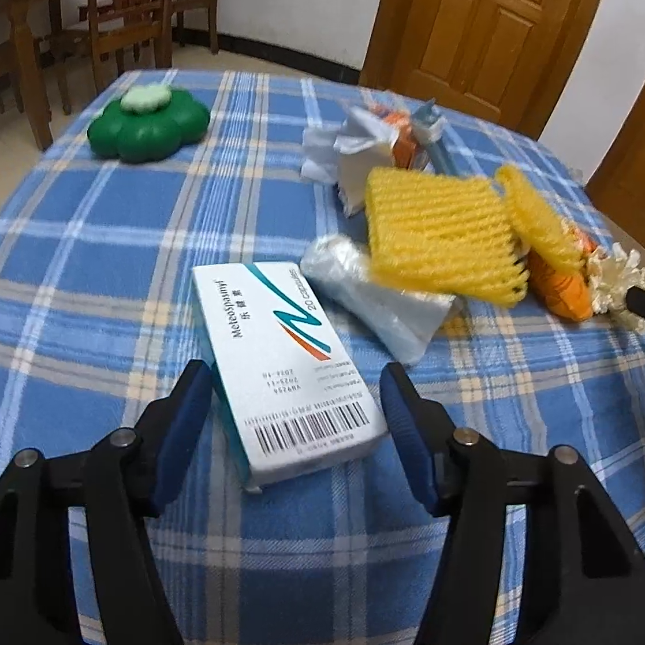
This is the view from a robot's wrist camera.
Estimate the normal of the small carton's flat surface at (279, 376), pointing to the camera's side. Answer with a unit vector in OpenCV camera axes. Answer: (0.26, -0.61, -0.75)
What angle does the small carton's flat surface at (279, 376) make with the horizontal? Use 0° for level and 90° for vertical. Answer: 9 degrees.
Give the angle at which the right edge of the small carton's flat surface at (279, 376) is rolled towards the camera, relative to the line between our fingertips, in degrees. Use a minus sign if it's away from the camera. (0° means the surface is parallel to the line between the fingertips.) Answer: -11
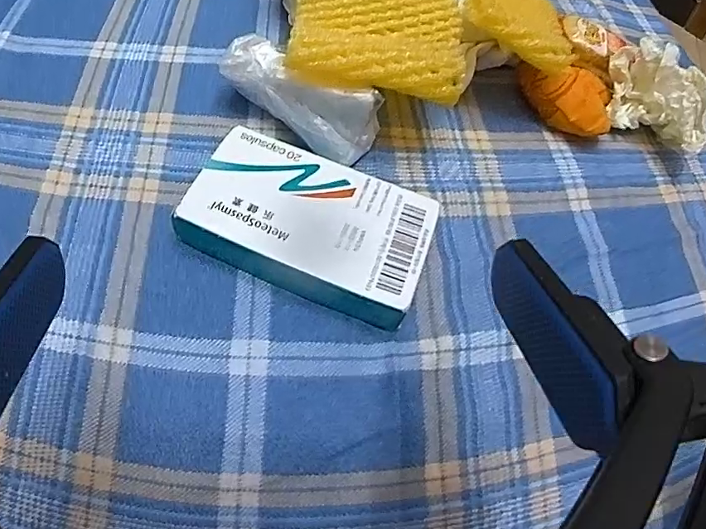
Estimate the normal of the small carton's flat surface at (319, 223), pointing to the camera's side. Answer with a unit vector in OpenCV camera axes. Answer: (0.17, -0.42, -0.89)
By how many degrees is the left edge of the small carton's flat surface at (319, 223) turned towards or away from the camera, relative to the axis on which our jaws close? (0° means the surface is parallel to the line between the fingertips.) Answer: Towards the camera by 2 degrees.
